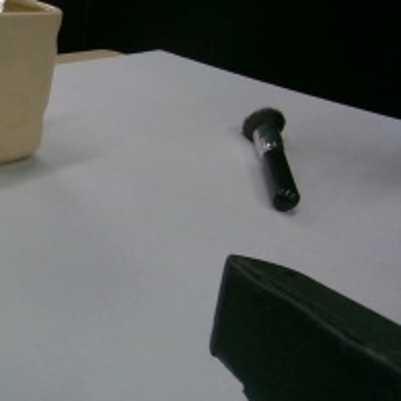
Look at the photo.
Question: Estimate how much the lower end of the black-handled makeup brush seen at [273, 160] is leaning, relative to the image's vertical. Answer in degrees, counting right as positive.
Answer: 17

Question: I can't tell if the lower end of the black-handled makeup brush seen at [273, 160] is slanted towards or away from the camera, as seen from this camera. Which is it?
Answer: towards

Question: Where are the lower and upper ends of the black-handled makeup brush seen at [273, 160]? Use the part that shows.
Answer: [288, 210] and [258, 110]

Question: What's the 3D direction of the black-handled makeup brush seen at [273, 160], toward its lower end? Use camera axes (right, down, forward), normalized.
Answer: [0.02, 0.49, -0.87]

